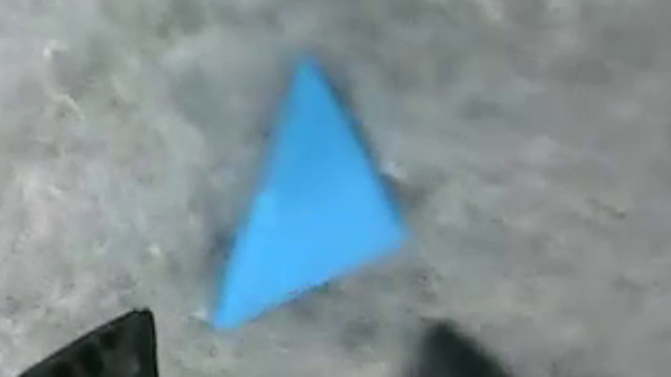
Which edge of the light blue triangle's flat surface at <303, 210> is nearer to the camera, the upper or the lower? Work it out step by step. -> Normal (right, down, forward): [0.08, 0.41, -0.91]
Result: upper
